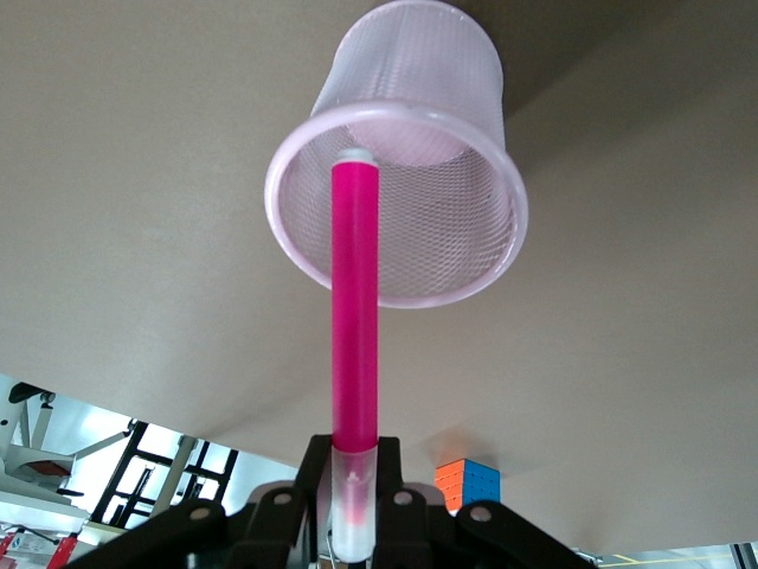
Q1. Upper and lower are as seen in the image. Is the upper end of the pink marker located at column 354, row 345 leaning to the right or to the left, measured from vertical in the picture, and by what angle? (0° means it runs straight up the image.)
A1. 0°

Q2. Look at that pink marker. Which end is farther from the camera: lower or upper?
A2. lower

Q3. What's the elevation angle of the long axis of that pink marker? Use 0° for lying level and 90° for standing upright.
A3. 43°

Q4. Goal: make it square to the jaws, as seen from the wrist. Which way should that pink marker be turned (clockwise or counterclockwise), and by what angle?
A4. turn it CCW by 2°

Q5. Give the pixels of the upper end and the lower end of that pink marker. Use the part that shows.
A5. column 354, row 148 and column 355, row 561

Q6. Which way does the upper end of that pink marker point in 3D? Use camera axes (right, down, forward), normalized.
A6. (0.01, -0.99, -0.14)

